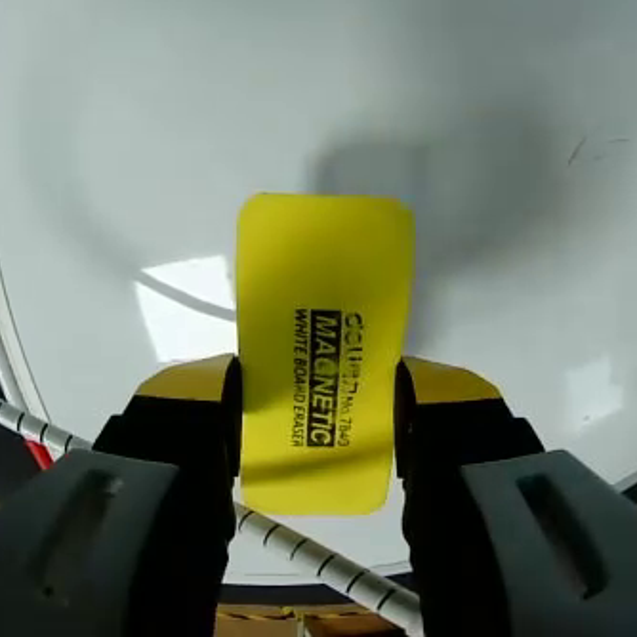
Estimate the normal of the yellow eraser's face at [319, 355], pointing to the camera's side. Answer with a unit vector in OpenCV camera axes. x=0.02, y=0.29, z=-0.96
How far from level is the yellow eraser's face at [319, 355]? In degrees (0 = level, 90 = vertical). 3°
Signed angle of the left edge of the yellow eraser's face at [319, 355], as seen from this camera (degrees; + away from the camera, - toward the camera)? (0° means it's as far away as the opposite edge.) -1
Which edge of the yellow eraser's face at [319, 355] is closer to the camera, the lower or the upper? the upper edge
